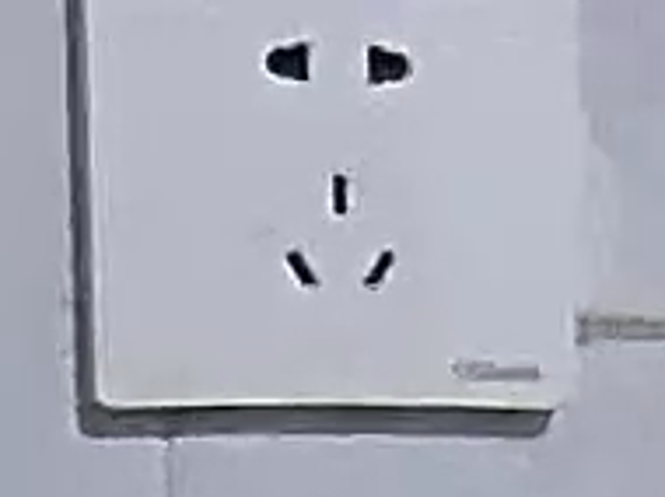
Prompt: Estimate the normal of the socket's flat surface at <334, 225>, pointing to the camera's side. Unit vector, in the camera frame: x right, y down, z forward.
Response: x=0.28, y=-0.01, z=-0.96

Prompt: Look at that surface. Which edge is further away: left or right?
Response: the right edge

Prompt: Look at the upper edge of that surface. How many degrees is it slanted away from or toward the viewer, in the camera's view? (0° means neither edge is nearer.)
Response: 1 degree away from the viewer

